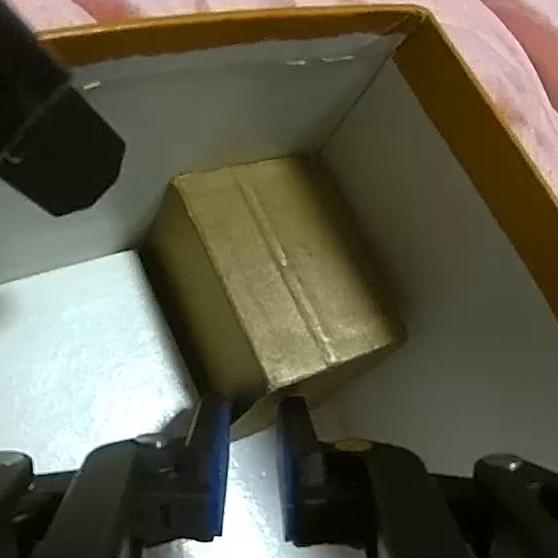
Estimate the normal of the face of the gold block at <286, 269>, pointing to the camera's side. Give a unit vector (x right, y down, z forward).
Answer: x=0.34, y=-0.40, z=-0.85
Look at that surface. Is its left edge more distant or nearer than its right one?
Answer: Nearer.
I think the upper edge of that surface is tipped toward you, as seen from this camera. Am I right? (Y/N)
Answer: N
